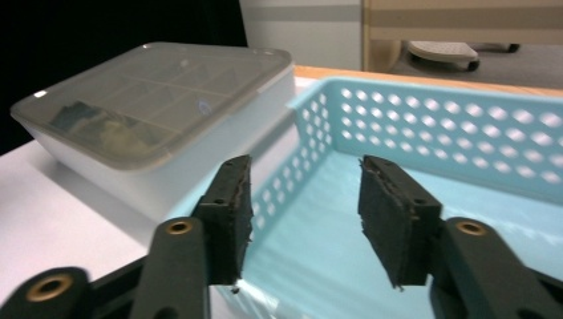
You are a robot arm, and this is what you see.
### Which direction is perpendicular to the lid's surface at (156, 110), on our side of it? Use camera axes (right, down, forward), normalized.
(-0.06, -0.79, -0.61)

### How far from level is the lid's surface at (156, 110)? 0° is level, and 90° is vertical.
7°.

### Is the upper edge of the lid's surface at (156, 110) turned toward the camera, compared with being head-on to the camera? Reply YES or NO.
NO

